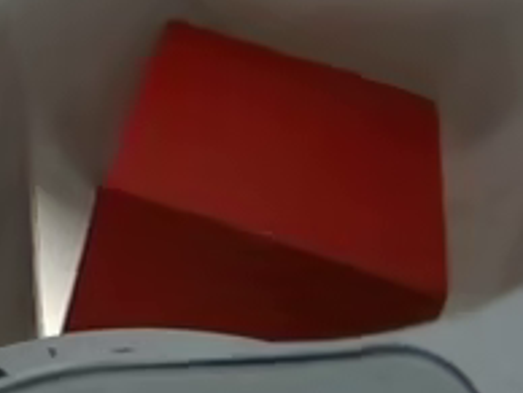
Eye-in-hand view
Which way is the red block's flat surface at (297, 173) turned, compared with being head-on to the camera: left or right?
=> Right
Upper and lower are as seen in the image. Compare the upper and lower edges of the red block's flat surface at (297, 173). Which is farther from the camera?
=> The upper edge
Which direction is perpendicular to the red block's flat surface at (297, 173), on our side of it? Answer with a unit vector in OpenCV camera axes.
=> [0.29, -0.72, -0.63]
